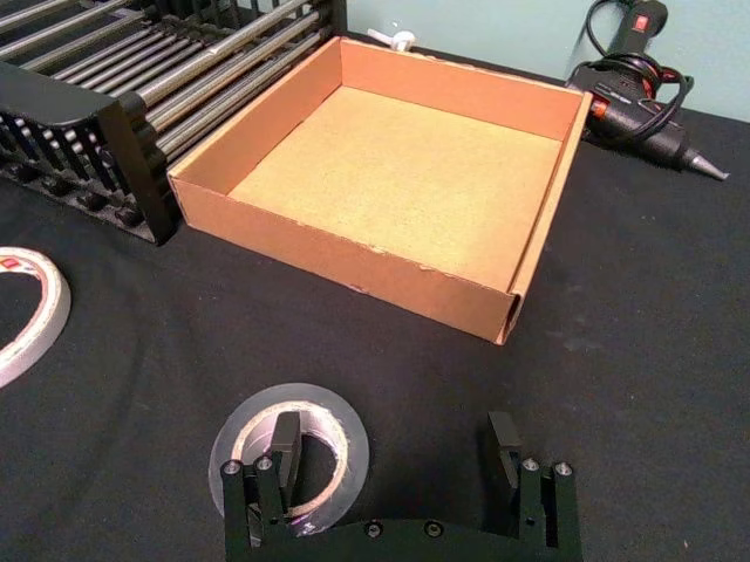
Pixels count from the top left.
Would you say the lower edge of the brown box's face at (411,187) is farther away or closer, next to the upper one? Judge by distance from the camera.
Closer.
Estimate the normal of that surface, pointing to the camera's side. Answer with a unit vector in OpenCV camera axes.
[0.00, -0.64, -0.76]
